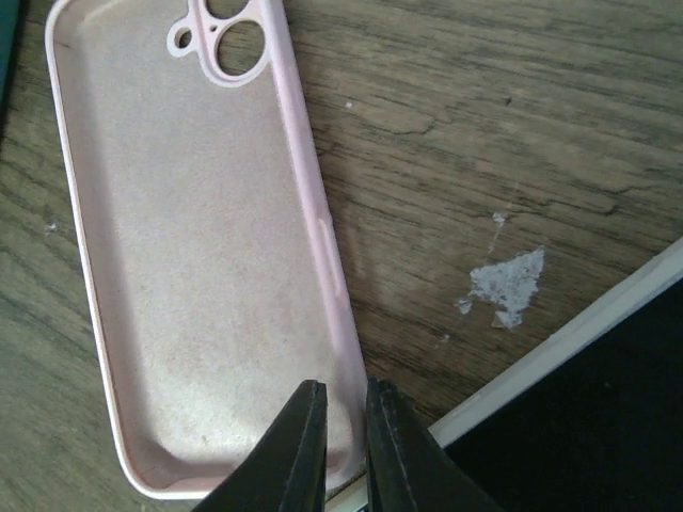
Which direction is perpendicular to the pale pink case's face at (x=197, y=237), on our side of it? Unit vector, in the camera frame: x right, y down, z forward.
(-0.30, -0.02, -0.95)
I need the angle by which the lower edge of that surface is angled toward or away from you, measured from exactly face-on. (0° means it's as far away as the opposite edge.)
Toward by 4°
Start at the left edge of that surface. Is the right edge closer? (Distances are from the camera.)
Yes
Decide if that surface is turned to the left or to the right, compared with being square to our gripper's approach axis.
Left
